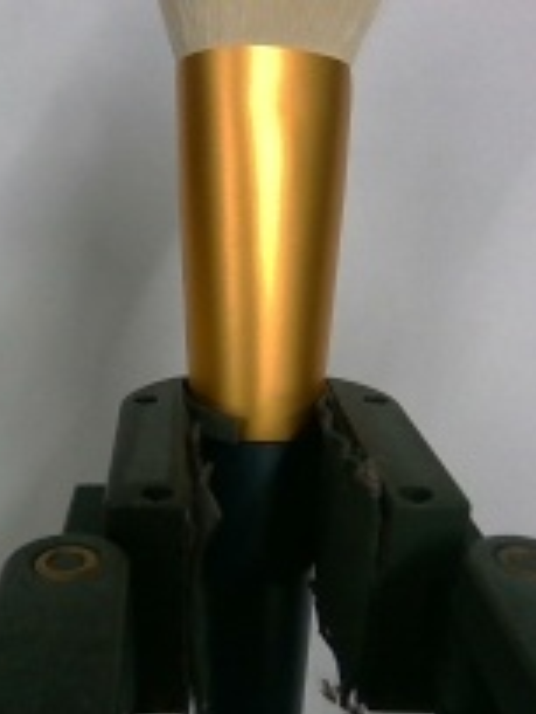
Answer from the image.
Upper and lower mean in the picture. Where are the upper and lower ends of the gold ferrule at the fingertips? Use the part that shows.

column 267, row 45 and column 257, row 439

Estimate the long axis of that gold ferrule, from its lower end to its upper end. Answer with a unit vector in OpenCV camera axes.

[0.03, -0.95, -0.31]

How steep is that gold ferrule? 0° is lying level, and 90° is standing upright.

26°

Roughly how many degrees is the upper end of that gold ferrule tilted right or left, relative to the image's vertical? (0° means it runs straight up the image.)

right by 2°

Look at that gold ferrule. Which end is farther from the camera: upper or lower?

lower

